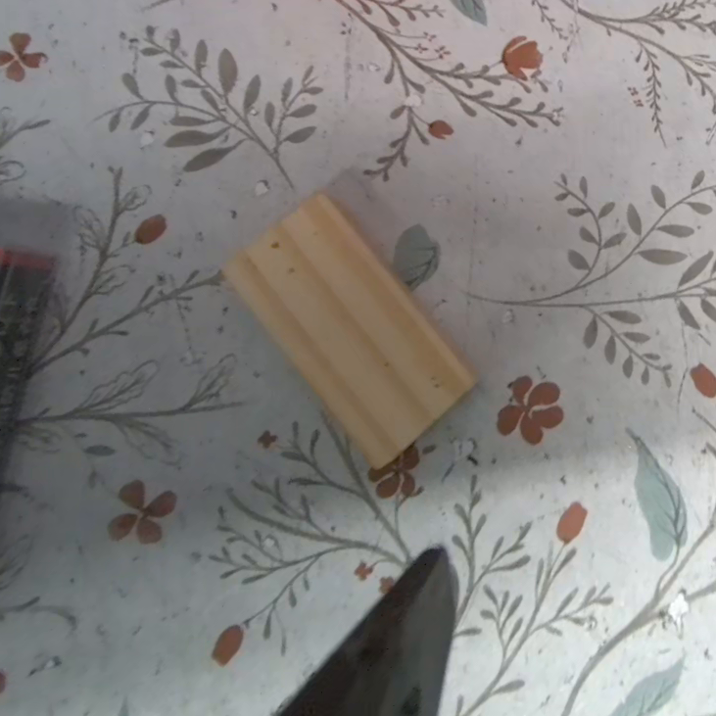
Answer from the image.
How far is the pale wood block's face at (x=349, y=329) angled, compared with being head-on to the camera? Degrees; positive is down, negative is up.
-3

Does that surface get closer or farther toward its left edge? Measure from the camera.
Farther.

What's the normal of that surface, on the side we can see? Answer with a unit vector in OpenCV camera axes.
(-0.27, -0.01, -0.96)

